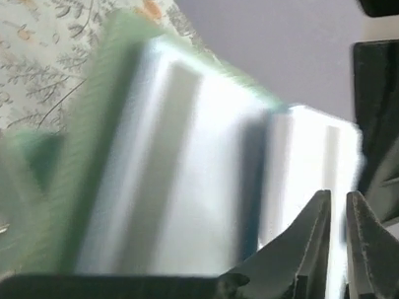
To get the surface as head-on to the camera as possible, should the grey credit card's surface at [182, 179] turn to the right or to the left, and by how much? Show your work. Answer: Normal (right, down, forward): [0.65, 0.00, -0.76]
Result: Turn it 39 degrees to the left.
